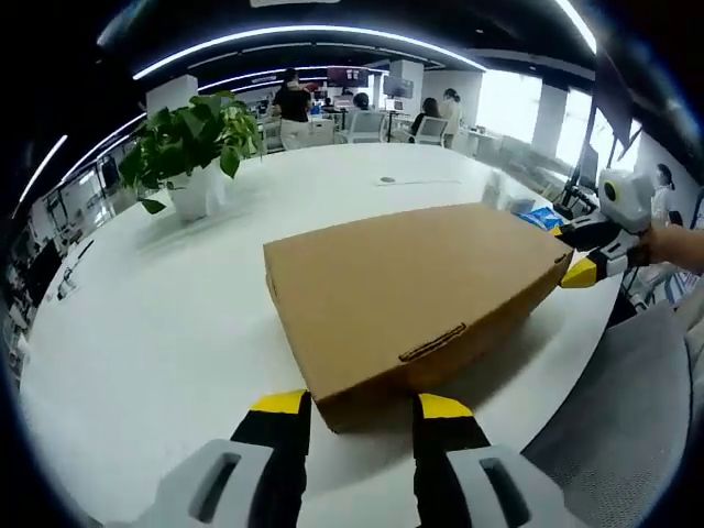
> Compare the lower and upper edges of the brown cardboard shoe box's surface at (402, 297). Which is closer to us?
the lower edge
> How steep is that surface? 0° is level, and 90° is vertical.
4°
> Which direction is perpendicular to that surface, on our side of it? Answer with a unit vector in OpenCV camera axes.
[-0.04, -0.81, -0.59]
